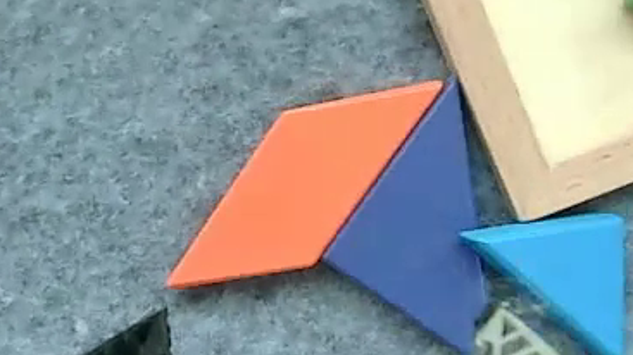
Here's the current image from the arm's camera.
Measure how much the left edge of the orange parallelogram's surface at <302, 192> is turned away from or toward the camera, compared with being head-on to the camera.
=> away from the camera by 6 degrees
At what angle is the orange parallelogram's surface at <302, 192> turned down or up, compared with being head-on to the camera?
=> down by 4 degrees
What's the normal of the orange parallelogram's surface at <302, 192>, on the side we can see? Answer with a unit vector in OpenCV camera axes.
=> (-0.08, 0.05, -1.00)
